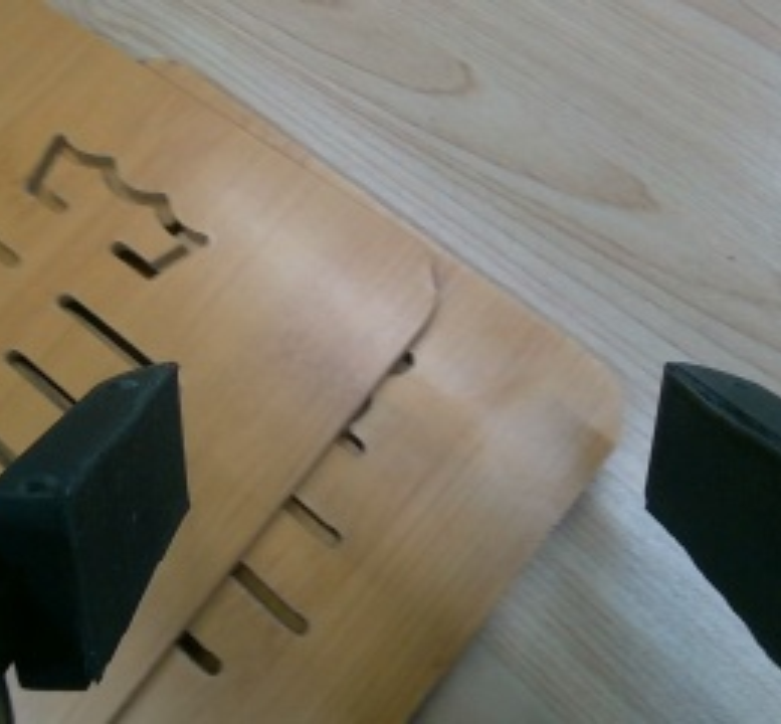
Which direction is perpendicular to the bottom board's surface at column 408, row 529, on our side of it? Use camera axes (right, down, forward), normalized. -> (-0.02, -0.30, -0.95)
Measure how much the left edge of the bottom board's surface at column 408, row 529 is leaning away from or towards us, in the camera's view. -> 0°.
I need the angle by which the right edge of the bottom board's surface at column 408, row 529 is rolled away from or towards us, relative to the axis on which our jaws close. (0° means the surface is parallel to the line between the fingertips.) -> Towards by 4°.
